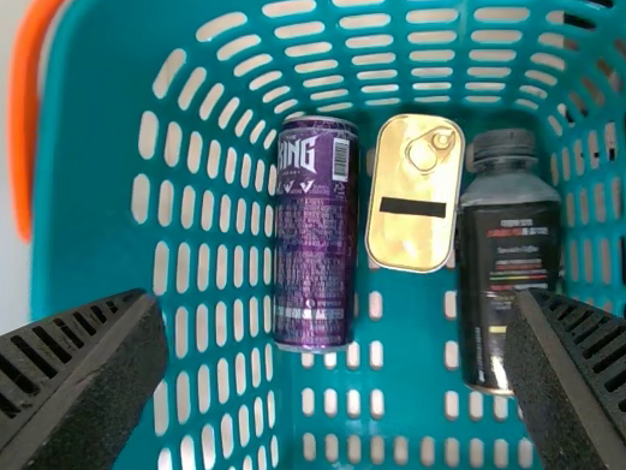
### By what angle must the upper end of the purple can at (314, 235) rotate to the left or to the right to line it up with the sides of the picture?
Turn it left by 1 degree.

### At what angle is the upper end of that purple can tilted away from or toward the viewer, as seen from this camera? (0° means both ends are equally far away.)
Toward by 2 degrees.

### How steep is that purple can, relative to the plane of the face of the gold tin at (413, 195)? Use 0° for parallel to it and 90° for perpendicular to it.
4 degrees.

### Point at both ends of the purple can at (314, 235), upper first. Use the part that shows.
(316, 116) and (313, 351)

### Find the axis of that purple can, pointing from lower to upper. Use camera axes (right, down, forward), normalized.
x=0.02, y=-1.00, z=-0.03

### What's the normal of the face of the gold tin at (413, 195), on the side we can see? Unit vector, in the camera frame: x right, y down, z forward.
x=-0.19, y=-0.04, z=-0.98

